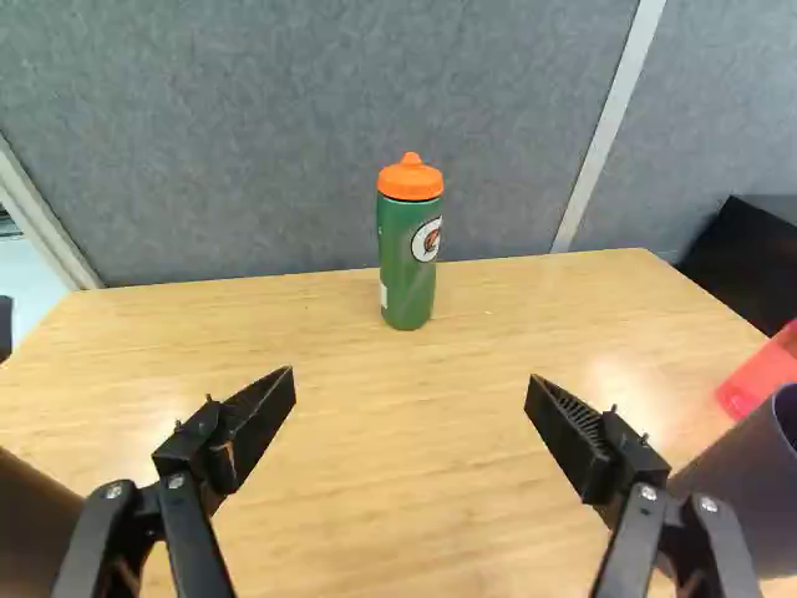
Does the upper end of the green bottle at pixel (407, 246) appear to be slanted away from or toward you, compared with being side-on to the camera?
toward
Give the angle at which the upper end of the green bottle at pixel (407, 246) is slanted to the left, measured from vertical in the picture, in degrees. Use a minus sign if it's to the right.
-2
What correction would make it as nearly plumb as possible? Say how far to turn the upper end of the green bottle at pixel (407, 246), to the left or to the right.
0 deg
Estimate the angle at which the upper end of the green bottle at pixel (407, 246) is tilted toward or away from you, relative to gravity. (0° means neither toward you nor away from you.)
1 deg away
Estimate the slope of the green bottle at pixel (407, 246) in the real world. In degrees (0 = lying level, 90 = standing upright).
89 deg
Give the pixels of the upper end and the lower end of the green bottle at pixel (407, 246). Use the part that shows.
(410, 152) and (404, 329)
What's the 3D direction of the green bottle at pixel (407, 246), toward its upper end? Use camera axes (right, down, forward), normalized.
[0.01, -0.79, -0.61]
